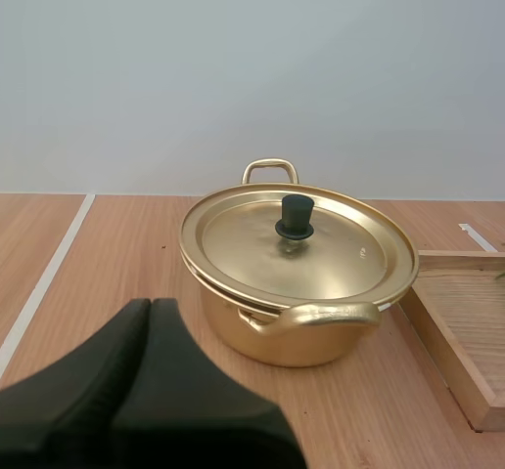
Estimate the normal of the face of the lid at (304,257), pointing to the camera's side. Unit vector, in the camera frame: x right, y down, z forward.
(0.10, -0.84, -0.54)
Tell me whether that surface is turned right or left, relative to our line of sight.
Right.
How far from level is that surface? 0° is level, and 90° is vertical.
2°.
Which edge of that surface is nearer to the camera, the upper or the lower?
The lower edge.
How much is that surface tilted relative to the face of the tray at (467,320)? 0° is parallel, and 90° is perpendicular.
2°.
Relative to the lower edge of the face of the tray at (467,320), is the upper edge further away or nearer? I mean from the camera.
Further away.
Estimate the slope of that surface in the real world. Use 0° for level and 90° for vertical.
0°.
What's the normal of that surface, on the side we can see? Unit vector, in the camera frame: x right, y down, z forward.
(0.07, -0.84, -0.54)
